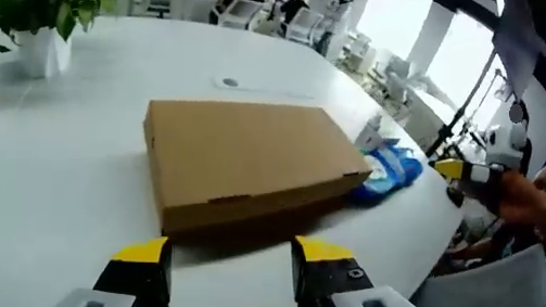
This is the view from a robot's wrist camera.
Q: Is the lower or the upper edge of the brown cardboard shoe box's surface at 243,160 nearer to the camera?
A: Lower
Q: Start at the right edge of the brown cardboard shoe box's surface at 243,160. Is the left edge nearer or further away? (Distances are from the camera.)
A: Nearer
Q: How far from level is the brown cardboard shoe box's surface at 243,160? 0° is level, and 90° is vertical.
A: 2°
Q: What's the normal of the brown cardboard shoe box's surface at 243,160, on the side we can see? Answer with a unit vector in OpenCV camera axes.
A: x=0.37, y=-0.66, z=-0.65
